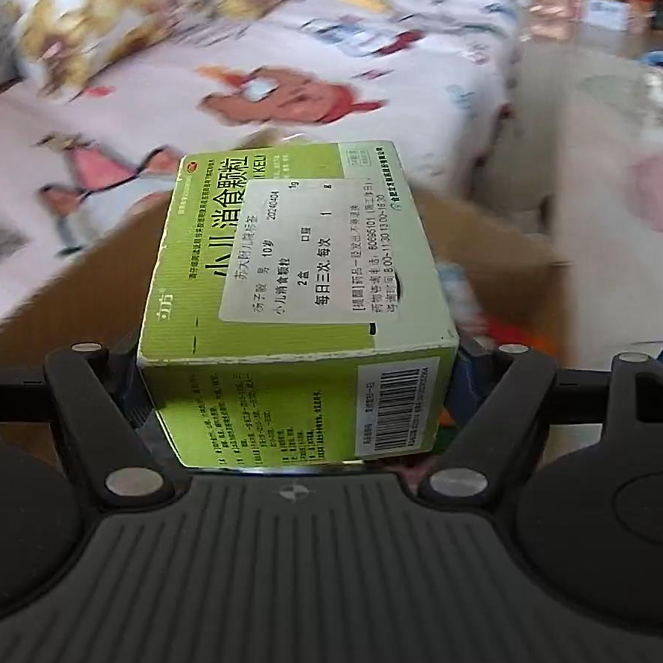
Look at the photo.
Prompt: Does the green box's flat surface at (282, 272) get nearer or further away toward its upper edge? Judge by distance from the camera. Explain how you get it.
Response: Normal (right, down, forward): [-0.02, -0.58, -0.81]
Result: Further away

